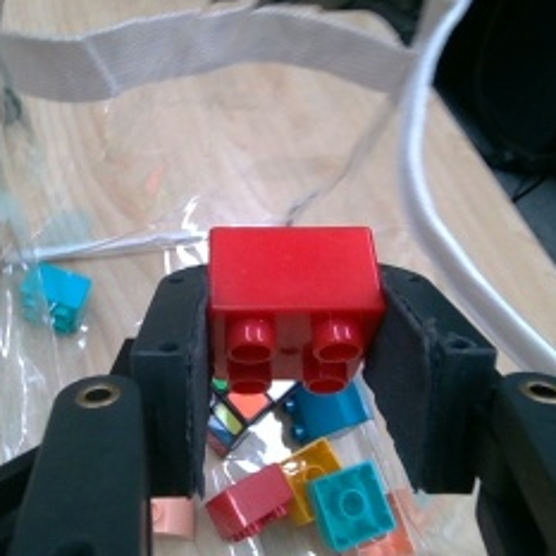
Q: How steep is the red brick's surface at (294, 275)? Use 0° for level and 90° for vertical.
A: 15 degrees
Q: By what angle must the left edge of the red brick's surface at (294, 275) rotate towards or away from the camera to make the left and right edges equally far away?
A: Turn it 7 degrees away from the camera
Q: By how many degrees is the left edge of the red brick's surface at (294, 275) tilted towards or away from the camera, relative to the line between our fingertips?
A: 1 degree towards
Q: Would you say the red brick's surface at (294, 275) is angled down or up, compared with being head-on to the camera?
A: Up
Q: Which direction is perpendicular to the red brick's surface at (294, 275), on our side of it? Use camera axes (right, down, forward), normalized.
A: x=0.07, y=-0.54, z=-0.84
